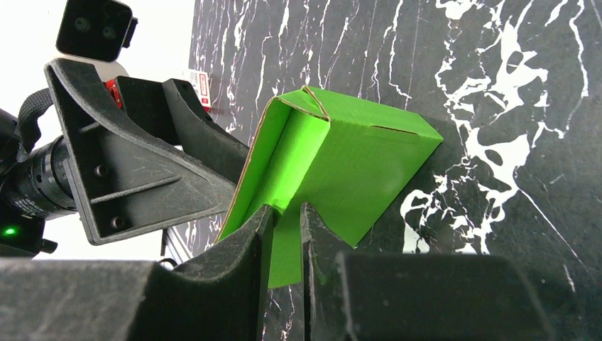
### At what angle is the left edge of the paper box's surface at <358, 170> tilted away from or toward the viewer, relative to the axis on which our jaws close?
24° toward.

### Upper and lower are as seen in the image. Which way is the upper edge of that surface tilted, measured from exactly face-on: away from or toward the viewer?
Toward.

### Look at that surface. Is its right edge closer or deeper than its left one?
Deeper.

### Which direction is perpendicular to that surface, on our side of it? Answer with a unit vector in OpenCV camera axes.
x=0.42, y=0.62, z=-0.67

